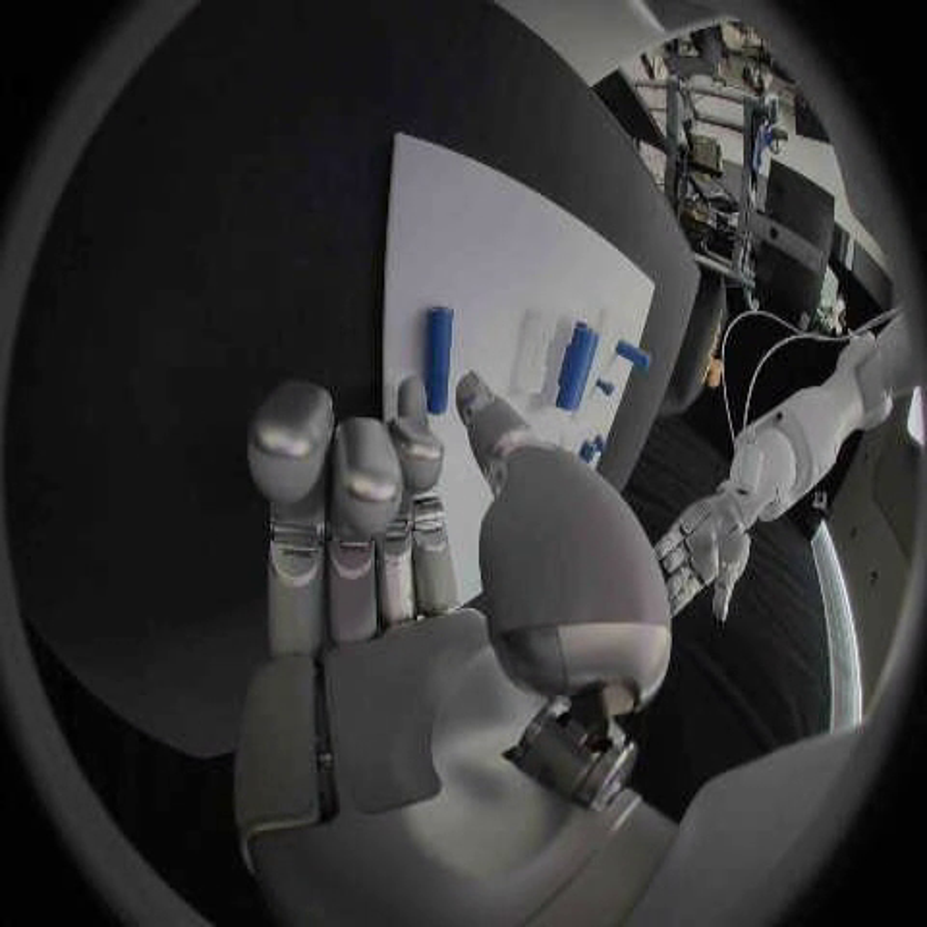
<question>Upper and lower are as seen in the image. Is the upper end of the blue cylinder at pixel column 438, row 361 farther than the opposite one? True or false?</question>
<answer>false</answer>
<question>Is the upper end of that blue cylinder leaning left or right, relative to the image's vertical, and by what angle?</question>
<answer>right by 2 degrees</answer>
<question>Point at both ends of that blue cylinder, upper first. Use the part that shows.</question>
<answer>column 440, row 307 and column 437, row 414</answer>
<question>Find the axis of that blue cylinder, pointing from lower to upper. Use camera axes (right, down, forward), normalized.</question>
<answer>[0.07, -0.84, -0.54]</answer>
